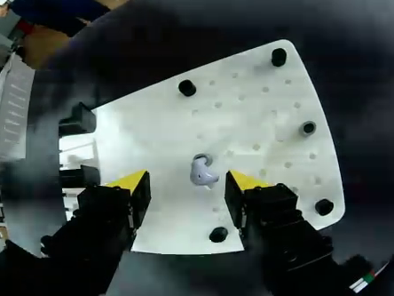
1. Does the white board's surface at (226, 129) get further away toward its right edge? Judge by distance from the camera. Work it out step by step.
Normal (right, down, forward): [-0.31, -0.07, -0.95]
Result: Nope
